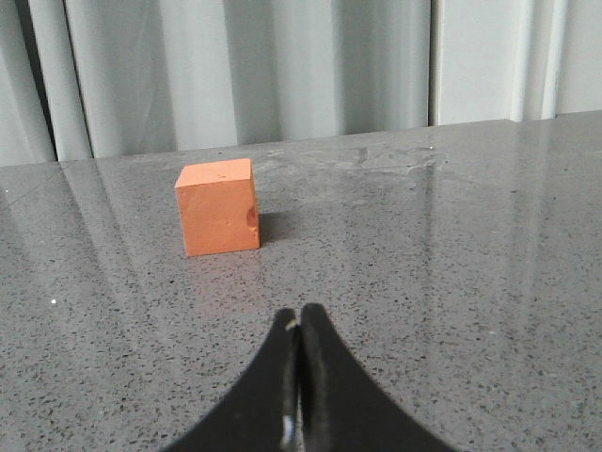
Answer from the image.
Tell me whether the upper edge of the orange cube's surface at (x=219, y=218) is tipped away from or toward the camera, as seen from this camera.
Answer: Toward the camera
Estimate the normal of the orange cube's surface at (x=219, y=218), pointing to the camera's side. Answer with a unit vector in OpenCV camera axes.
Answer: [0.10, 0.39, -0.91]
